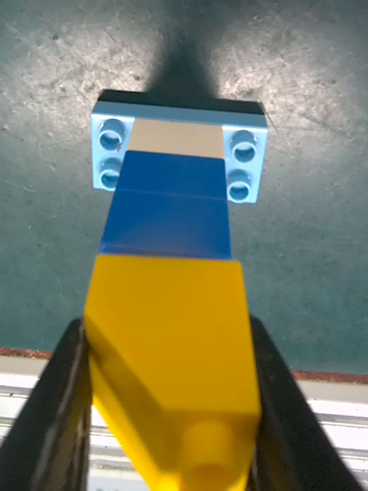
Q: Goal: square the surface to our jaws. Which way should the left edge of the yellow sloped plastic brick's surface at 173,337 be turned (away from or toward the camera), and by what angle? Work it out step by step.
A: Normal (right, down, forward): [0.01, -0.65, -0.76]
Line between the fingertips: [1.00, 0.00, 0.06]
Result: turn it toward the camera by 2 degrees
